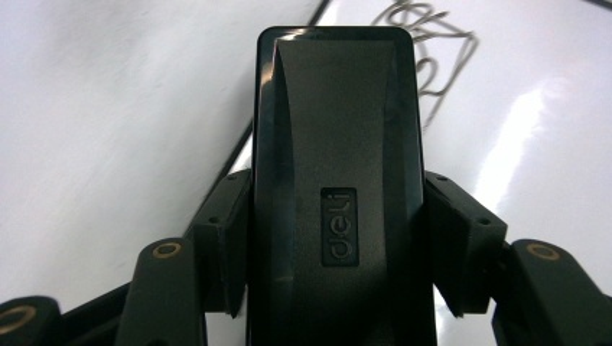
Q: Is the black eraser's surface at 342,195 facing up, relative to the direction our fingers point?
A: Yep
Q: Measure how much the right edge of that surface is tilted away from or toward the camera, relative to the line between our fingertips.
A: Away by 1°
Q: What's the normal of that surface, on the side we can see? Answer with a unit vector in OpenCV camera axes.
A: x=0.01, y=-0.20, z=-0.98
